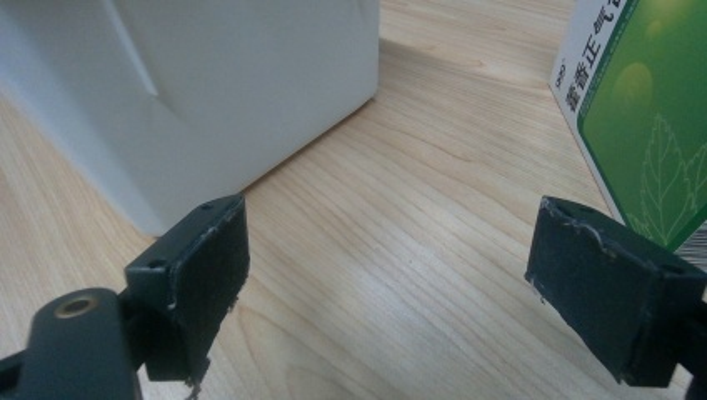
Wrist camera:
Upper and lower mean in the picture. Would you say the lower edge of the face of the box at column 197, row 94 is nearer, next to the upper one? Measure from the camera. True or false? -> False
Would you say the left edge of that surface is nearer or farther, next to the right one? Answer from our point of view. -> Nearer
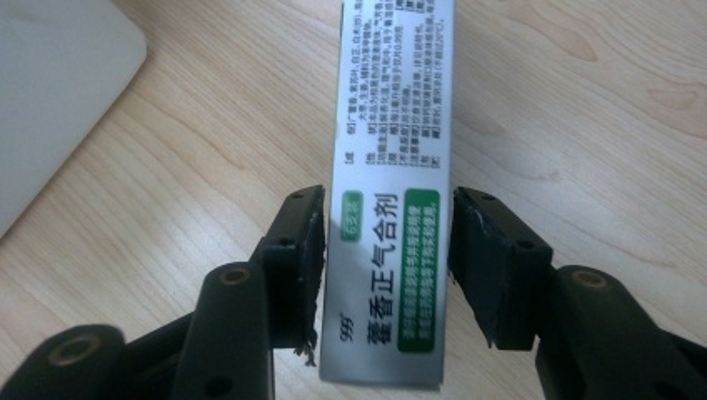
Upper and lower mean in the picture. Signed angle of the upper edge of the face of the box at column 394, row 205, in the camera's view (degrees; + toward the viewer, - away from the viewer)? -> -4
